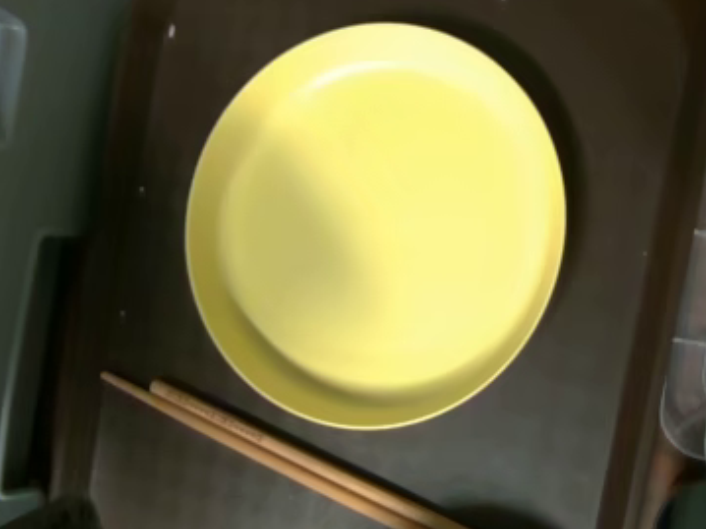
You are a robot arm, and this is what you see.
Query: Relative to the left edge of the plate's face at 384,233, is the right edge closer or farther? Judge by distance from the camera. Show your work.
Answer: Normal (right, down, forward): (-0.40, -0.08, -0.91)
Result: closer
